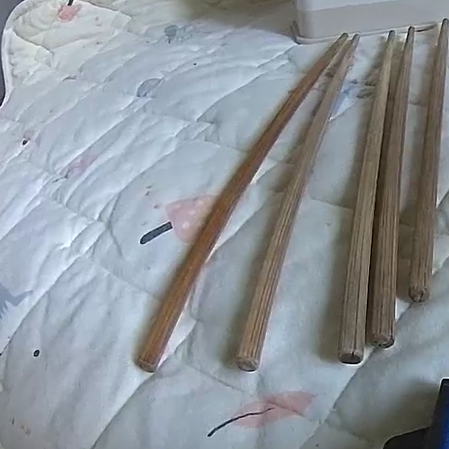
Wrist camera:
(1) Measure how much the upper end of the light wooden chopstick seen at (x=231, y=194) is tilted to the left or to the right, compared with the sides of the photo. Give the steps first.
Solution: Ends: upper (x=345, y=33); lower (x=143, y=369)
Result: To the right by 31 deg
